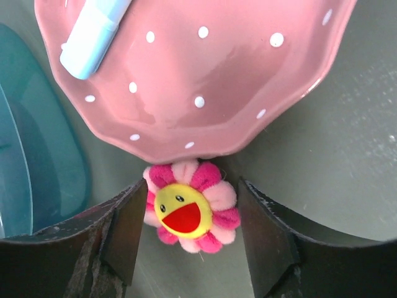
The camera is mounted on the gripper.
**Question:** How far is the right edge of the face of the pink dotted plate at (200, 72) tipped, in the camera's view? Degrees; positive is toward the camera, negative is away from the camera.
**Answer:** 24

